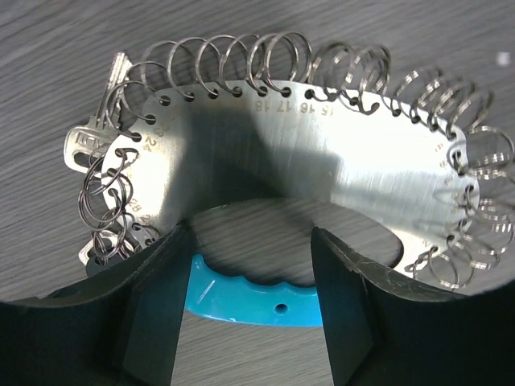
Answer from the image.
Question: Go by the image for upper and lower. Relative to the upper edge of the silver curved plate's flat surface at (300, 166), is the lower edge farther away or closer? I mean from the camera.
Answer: Farther away

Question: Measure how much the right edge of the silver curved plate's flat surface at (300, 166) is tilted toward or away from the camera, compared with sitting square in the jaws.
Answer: Away by 2°

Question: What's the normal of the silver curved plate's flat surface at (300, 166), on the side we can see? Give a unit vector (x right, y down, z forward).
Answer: (0.04, 0.38, -0.92)

